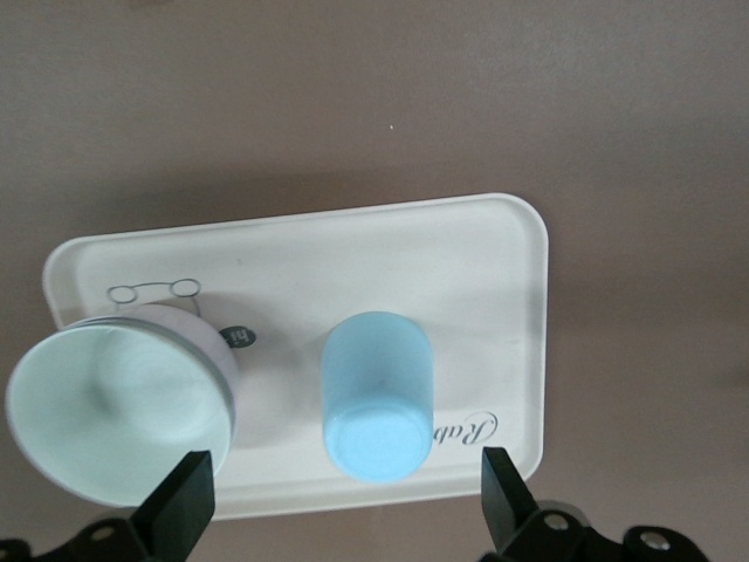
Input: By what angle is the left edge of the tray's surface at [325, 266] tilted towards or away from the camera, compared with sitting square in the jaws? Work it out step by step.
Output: Normal (right, down, forward): x=0.02, y=0.33, z=-0.95
Line between the fingertips: x=1.00, y=-0.02, z=-0.01
Result: 1° towards.
